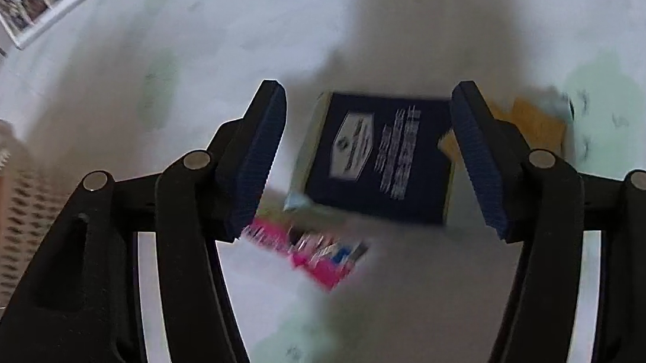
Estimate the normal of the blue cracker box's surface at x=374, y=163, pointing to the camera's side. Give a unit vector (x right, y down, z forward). [-0.41, -0.24, -0.88]
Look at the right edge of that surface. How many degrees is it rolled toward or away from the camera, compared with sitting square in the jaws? 18° toward the camera
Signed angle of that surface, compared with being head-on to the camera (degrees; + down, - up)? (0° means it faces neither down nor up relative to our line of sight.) -16
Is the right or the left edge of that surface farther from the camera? the left edge
